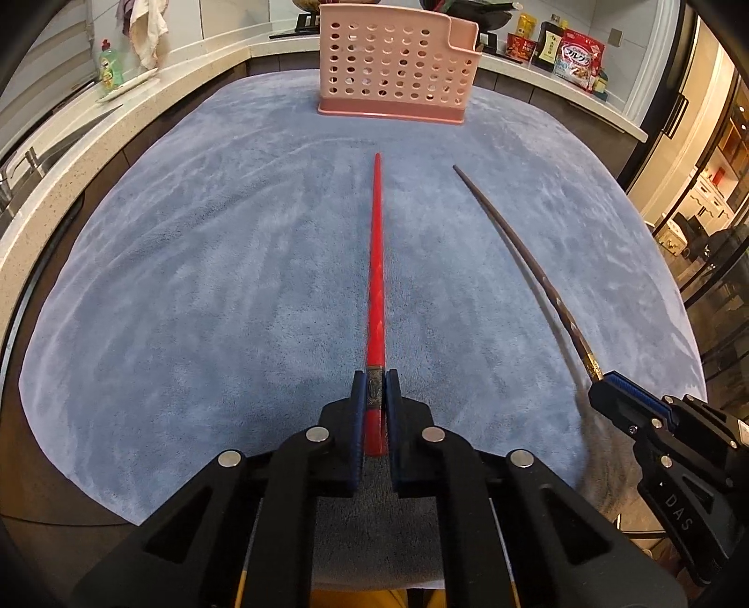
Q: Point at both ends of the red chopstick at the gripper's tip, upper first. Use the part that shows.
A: x=377, y=152 and x=375, y=457
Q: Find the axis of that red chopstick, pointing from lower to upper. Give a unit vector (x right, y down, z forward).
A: [0.01, -0.83, 0.56]
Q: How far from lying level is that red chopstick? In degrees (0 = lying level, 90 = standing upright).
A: 4 deg
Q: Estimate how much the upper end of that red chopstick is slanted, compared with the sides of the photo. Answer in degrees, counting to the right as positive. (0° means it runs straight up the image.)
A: 0
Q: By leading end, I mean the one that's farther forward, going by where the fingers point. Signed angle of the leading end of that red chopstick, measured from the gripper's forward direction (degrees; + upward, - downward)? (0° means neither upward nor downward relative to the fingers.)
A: 40
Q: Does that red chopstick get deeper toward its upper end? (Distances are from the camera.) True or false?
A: True
